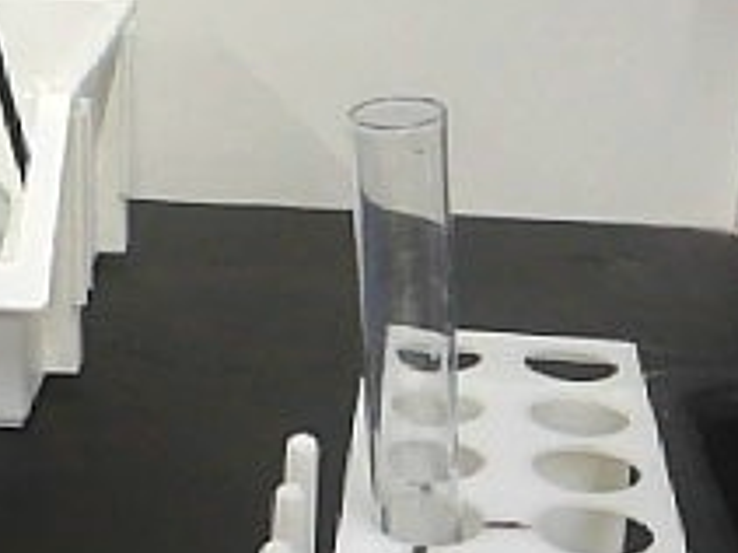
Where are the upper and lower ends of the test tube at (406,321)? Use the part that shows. (393,98) and (418,545)
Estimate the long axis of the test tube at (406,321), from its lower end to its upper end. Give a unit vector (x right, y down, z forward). [-0.06, -0.80, -0.60]
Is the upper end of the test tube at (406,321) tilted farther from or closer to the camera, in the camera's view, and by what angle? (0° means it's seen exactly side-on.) closer by 39°
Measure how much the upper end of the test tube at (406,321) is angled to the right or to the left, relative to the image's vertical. left by 3°
